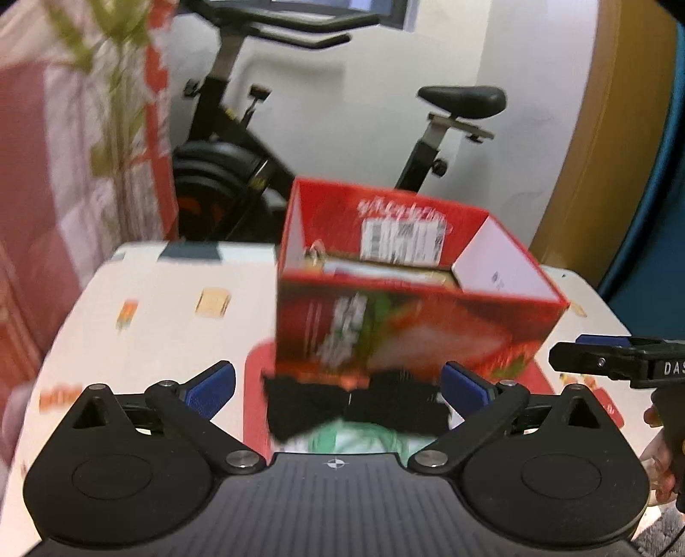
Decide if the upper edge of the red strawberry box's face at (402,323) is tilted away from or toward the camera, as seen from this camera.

Toward the camera.

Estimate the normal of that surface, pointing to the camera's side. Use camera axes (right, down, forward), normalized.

(0.05, 0.59, -0.81)

